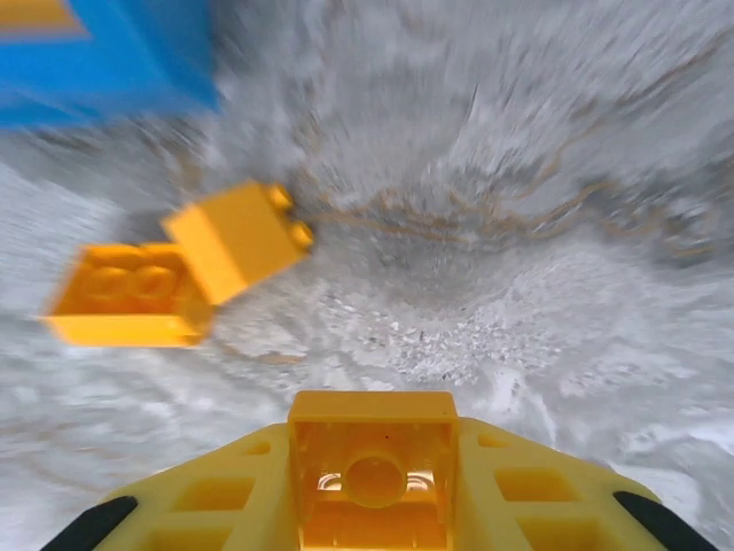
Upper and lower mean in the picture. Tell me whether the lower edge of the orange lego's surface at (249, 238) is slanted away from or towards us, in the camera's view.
towards
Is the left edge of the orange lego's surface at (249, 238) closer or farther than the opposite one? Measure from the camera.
closer
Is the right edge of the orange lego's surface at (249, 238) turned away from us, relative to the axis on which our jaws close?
yes
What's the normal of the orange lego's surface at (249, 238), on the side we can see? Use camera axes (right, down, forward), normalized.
[0.53, -0.25, -0.81]
